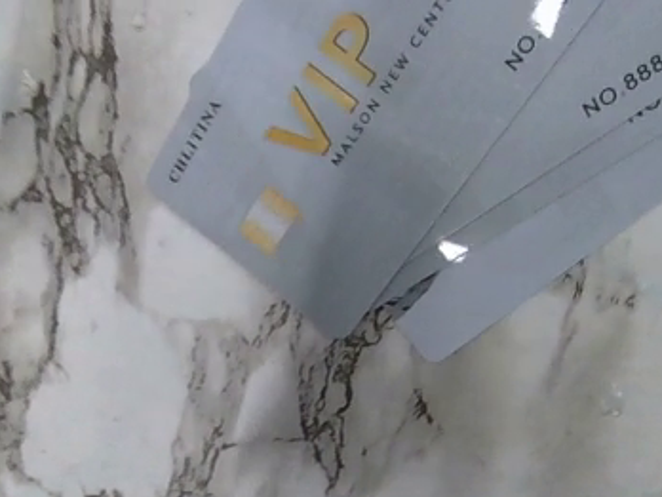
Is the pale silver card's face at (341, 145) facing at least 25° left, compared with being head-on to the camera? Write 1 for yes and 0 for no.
0
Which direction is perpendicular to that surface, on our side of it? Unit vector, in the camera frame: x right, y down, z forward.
[-0.24, 0.06, -0.97]
